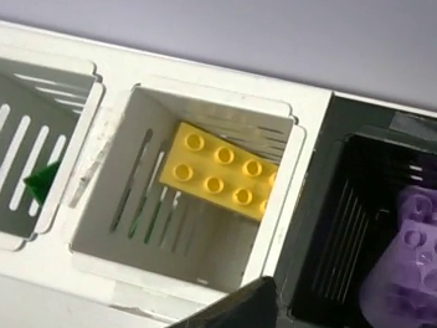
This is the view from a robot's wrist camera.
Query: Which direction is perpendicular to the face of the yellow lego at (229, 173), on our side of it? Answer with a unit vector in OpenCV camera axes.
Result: [0.30, -0.13, -0.95]
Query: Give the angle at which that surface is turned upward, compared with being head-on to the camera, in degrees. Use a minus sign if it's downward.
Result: 7
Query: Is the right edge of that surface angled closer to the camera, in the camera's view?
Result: No.
